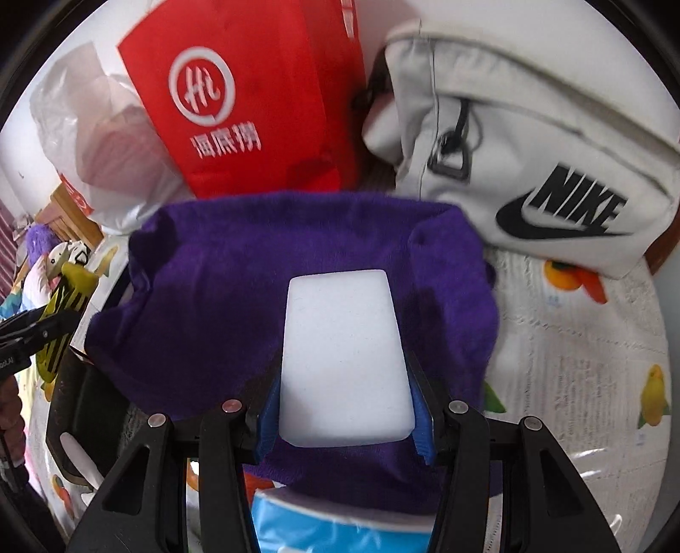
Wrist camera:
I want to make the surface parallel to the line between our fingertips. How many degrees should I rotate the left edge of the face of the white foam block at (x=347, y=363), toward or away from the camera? turn it 3° toward the camera
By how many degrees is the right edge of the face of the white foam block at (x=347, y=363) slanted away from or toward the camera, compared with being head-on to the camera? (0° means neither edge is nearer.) 3° toward the camera
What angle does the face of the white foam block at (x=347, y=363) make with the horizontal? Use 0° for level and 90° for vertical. 7°
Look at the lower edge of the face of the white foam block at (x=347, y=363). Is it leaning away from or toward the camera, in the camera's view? toward the camera
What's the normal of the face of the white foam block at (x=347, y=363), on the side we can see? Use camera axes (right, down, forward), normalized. x=-0.07, y=-0.66, z=-0.75
